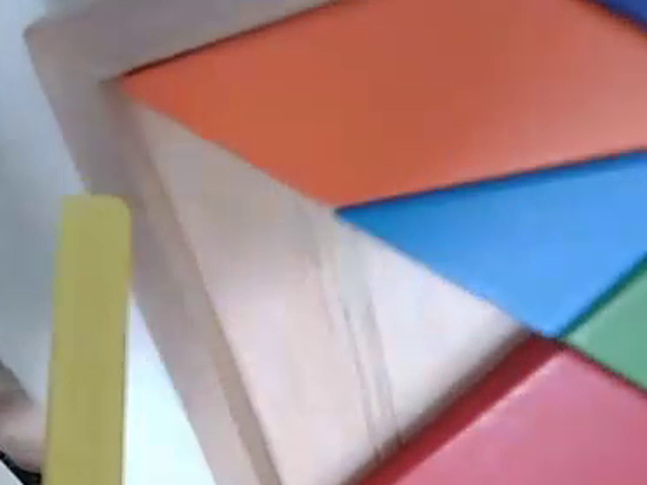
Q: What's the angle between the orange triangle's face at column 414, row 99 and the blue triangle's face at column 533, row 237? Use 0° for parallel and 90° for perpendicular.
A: 2°.
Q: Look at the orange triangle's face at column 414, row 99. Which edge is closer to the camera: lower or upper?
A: Upper.
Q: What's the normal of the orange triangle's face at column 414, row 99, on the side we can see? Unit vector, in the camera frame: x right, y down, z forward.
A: (-0.19, 0.46, -0.87)
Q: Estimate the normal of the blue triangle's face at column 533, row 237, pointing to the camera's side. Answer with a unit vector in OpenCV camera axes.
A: (-0.18, 0.43, -0.88)
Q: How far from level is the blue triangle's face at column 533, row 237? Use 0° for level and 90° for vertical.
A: 2°.
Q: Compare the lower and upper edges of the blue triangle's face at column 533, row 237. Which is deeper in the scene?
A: Lower.
